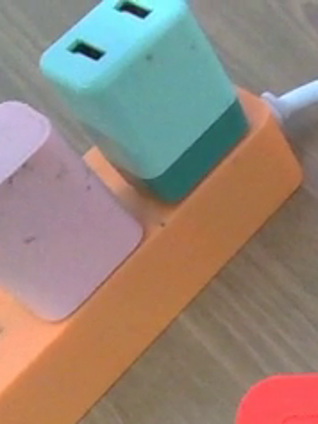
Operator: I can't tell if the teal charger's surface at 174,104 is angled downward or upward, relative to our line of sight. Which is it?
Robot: Downward.
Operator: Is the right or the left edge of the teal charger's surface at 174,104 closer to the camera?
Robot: The left edge.
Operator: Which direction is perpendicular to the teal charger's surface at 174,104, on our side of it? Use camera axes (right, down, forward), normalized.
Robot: (0.56, 0.37, -0.75)
